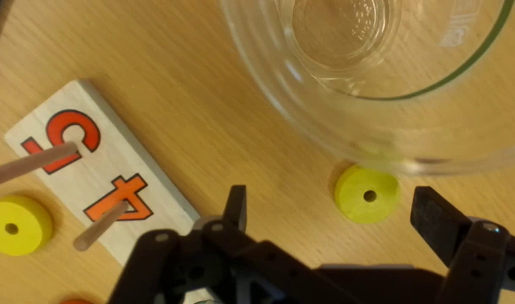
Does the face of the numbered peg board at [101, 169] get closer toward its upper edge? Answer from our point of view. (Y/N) Y
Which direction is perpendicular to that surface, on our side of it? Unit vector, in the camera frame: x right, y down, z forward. [-0.03, 0.27, -0.96]
